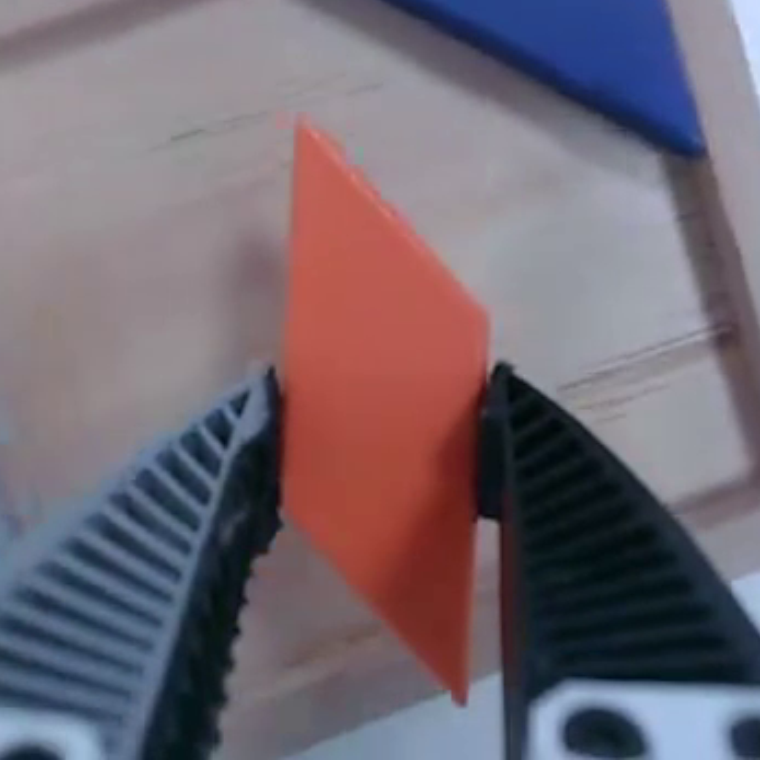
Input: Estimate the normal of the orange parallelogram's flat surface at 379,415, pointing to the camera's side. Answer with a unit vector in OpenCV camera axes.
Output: x=-0.03, y=0.25, z=-0.97
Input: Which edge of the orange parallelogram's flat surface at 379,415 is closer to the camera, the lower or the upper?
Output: The upper edge
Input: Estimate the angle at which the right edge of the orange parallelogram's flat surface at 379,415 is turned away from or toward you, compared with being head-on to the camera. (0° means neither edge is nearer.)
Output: Toward me by 2°
